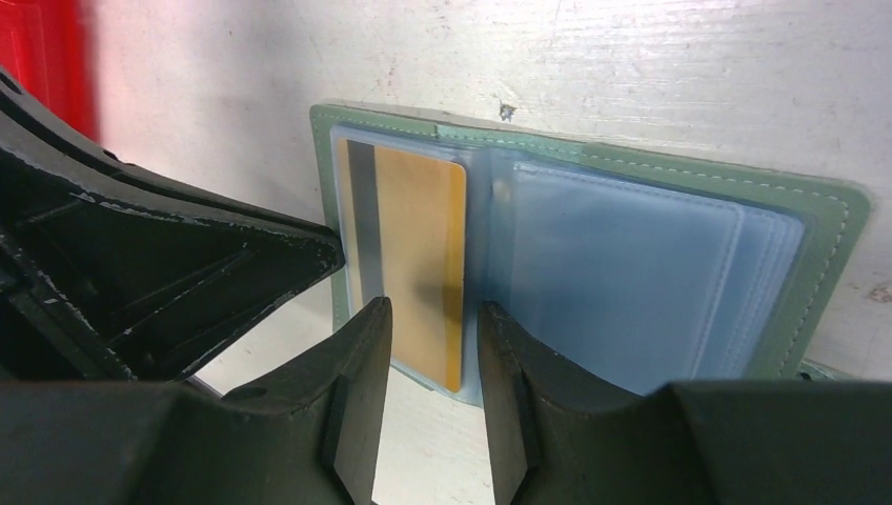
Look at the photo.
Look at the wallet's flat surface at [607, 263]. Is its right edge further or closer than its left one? closer
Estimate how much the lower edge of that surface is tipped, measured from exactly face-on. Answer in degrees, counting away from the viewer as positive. 24
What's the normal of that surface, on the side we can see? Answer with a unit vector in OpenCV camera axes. [-0.49, 0.38, -0.78]
